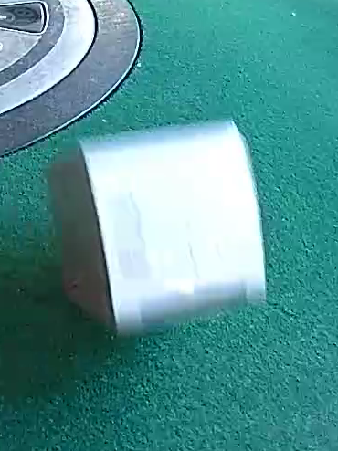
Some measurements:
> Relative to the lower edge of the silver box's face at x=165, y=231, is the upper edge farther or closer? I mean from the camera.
Farther
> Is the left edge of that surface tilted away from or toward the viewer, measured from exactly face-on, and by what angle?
Toward the viewer by 22°
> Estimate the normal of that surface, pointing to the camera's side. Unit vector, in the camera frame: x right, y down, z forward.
[0.38, -0.21, -0.90]
